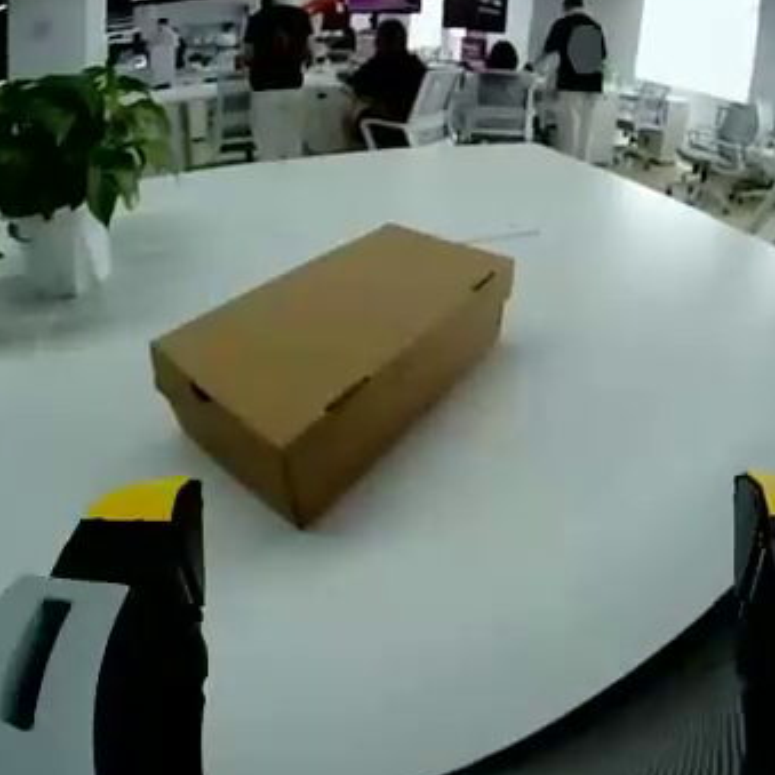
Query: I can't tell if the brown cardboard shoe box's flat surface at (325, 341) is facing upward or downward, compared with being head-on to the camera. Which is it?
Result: Up
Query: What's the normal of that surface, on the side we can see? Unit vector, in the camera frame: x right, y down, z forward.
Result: [-0.02, -0.75, -0.66]
